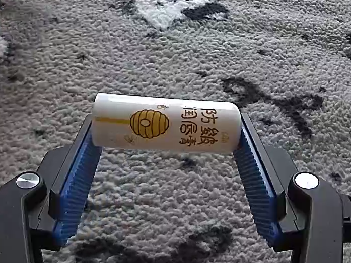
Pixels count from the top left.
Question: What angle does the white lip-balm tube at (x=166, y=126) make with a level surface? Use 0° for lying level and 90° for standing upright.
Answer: 2°

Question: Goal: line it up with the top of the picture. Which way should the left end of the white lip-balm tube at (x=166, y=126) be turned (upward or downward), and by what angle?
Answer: turn it downward by 3°

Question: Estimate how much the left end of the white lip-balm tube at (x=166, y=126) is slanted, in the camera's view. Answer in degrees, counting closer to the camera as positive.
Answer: 3

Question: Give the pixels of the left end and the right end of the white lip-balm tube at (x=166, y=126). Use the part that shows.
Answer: (x=91, y=120) and (x=241, y=128)

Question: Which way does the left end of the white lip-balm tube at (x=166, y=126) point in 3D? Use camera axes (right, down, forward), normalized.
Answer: x=-1.00, y=-0.04, z=-0.08

